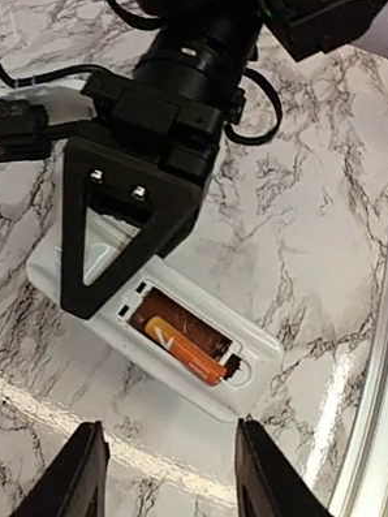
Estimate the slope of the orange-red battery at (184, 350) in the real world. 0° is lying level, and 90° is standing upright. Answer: 4 deg
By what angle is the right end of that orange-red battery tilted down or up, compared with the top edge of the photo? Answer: 39 deg down
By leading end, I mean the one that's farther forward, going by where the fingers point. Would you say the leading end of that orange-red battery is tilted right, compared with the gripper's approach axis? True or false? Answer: False
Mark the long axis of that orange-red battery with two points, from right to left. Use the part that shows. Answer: (220, 380) and (149, 320)
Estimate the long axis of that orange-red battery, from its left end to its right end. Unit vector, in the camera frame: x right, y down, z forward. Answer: [0.77, 0.60, -0.21]
